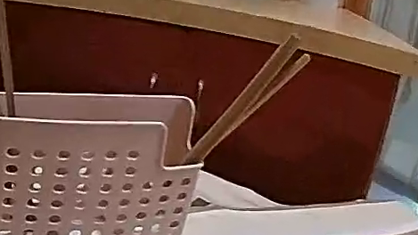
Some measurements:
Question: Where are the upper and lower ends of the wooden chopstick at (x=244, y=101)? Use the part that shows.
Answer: (x=298, y=36) and (x=188, y=164)

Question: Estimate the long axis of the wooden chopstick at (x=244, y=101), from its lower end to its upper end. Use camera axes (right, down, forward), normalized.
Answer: x=0.65, y=-0.71, z=-0.27

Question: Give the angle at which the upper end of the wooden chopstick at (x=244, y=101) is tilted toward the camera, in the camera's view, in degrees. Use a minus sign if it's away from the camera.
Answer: 12

